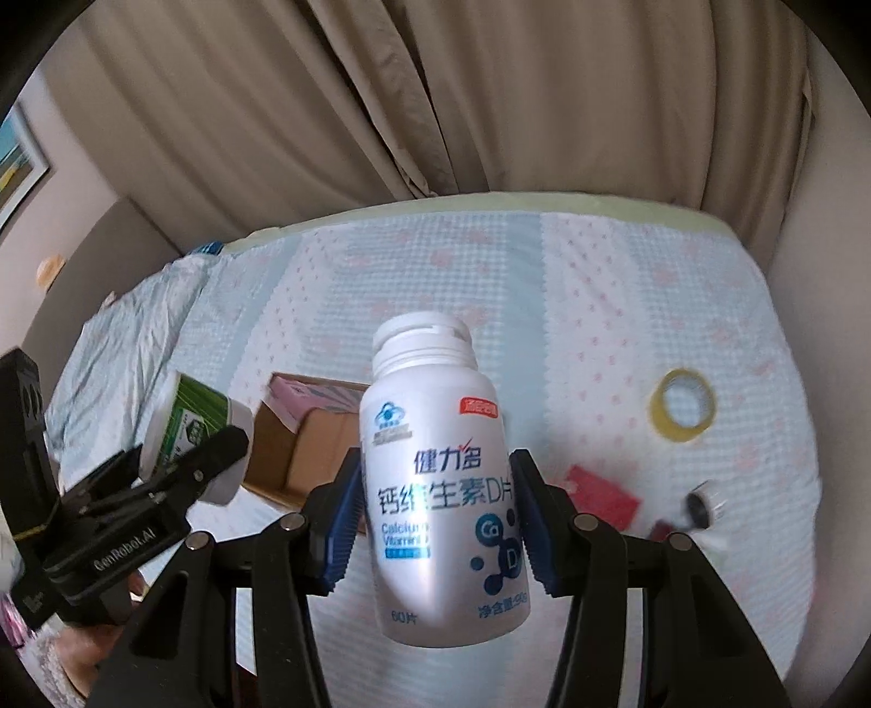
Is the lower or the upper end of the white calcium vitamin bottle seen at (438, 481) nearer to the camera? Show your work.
Ends: lower (460, 647); upper (417, 311)
Axis, upper to lower (right, down, forward): x=0.12, y=0.84, z=-0.53
Result: lower
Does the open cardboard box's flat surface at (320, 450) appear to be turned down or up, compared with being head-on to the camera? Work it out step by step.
Normal (right, down, forward): x=-0.22, y=-0.46, z=-0.86
Result: up
